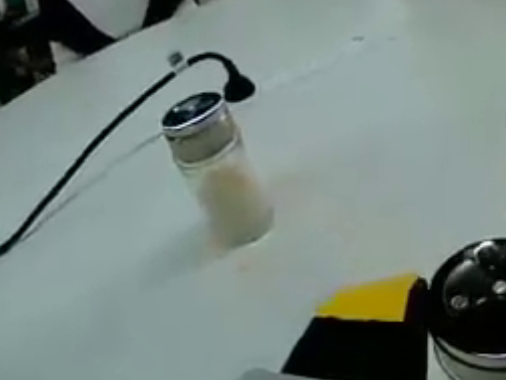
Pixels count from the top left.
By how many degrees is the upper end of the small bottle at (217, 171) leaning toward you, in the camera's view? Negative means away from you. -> 29
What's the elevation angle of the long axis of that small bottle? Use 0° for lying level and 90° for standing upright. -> 88°.
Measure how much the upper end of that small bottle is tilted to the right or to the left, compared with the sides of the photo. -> 25° left.
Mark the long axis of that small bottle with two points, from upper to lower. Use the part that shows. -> (187, 98) and (253, 241)
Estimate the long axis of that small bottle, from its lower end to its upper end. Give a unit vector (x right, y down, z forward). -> (-0.36, -0.76, -0.54)
